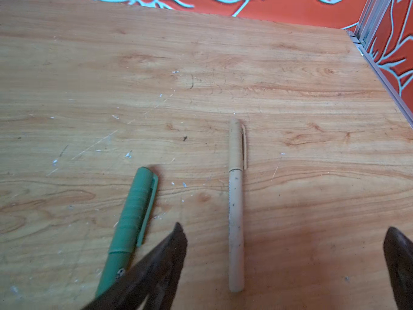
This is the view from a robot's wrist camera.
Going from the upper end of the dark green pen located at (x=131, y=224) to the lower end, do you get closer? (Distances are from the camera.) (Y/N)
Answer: Y
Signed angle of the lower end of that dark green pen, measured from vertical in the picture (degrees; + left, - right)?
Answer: 19
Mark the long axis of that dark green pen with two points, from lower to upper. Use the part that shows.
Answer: (x=105, y=296) and (x=150, y=168)
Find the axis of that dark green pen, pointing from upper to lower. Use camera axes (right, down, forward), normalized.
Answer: [-0.13, 0.85, -0.51]
